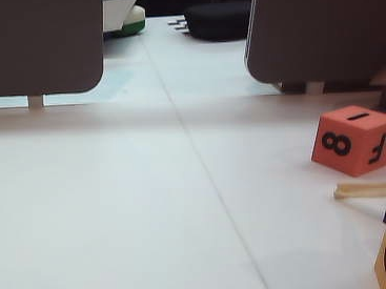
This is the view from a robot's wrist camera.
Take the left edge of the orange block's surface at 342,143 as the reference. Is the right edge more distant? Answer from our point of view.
Nope.

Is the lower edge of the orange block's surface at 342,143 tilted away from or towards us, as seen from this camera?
Away from us.

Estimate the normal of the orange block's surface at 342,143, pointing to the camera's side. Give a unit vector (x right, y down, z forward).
x=-0.73, y=0.19, z=-0.66

